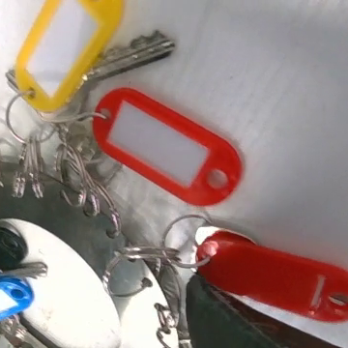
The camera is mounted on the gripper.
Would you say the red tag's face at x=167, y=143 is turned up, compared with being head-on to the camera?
No

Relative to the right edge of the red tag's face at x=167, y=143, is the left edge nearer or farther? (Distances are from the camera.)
Farther

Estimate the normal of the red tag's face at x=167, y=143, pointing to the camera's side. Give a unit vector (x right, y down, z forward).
x=-0.38, y=0.39, z=-0.84

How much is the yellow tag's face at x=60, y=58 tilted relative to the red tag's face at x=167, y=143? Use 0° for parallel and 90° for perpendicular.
1°

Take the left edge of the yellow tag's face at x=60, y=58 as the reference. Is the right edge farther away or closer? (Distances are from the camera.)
Closer

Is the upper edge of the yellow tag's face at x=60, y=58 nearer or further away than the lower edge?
Nearer

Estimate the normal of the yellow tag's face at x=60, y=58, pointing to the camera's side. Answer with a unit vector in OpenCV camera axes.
x=-0.40, y=0.38, z=-0.83

